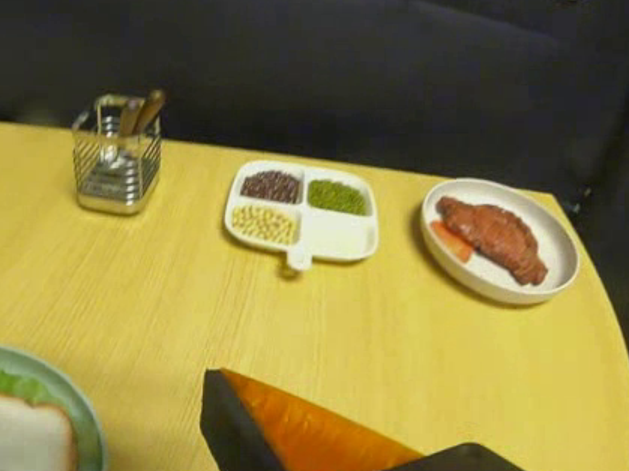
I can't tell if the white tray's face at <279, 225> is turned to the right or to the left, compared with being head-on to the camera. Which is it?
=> right
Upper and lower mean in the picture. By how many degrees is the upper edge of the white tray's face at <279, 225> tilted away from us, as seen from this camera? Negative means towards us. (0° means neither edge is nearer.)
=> 49
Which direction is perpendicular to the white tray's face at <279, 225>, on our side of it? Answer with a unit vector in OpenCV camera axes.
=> (0.17, -0.73, -0.66)
